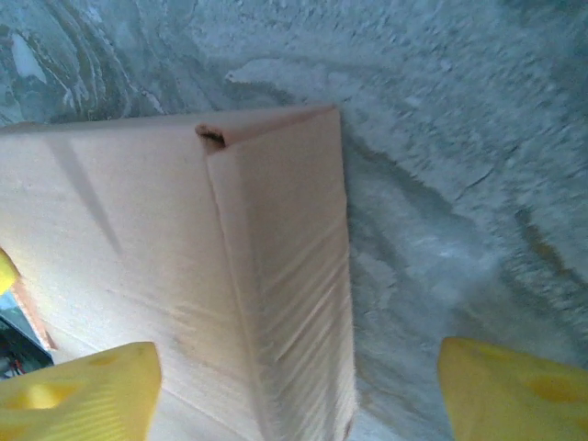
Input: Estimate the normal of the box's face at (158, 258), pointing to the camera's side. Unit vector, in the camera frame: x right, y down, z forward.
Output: (-0.53, 0.43, -0.73)
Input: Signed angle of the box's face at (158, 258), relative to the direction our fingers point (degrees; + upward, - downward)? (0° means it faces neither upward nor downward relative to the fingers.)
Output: -4
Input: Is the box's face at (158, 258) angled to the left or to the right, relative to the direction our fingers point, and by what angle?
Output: Left by 32 degrees.
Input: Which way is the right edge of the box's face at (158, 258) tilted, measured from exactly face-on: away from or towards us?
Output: Towards.
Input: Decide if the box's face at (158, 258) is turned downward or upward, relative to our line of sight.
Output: Down.
